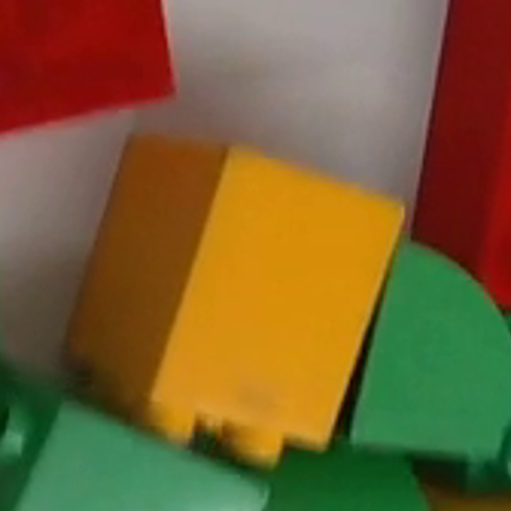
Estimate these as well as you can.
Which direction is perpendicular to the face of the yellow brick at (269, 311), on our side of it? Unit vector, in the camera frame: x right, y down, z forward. (0.52, 0.15, -0.84)
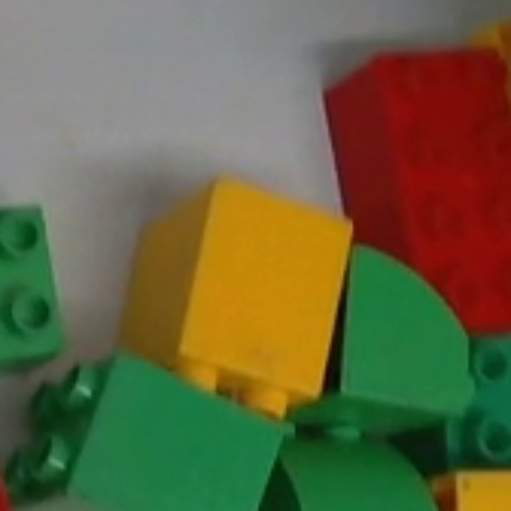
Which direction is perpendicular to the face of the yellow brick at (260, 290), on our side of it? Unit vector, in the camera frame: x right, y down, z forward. (0.52, -0.29, -0.80)
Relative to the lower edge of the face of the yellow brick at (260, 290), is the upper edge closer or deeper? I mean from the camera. Deeper.
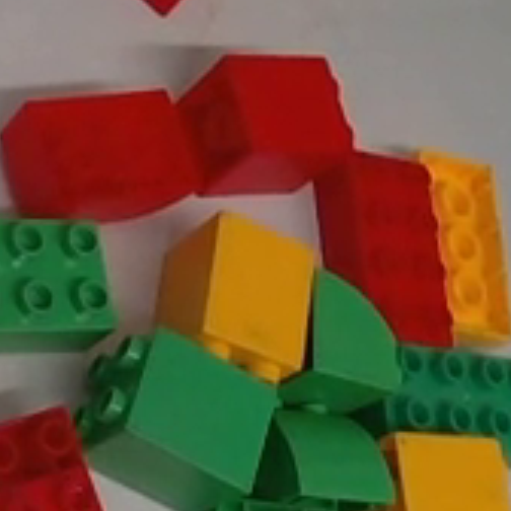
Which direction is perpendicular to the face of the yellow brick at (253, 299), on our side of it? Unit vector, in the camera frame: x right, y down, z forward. (0.54, -0.38, -0.75)
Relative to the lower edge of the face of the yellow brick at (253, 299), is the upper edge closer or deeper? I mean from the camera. Deeper.
